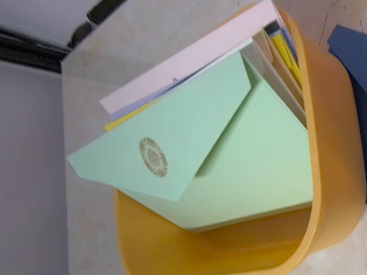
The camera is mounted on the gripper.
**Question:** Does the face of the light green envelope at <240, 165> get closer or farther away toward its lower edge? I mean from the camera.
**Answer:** farther away

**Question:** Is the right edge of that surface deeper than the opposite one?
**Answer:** no

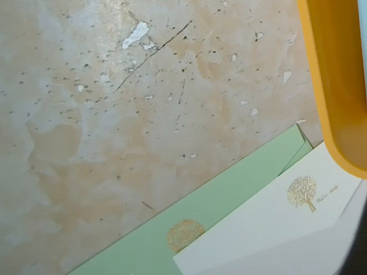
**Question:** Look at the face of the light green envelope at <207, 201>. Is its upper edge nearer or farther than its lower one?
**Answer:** nearer

